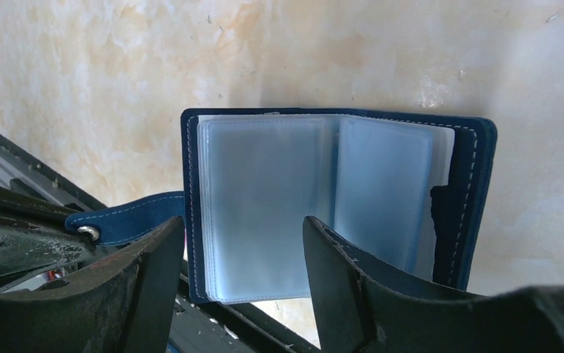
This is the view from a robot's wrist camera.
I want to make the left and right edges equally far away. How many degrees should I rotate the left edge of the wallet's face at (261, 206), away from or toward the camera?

turn it 2° away from the camera

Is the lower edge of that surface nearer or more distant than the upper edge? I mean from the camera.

more distant

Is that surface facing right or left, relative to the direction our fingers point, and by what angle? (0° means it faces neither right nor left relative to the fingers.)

0°

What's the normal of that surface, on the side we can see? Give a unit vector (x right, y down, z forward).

[0.10, 0.21, -0.97]

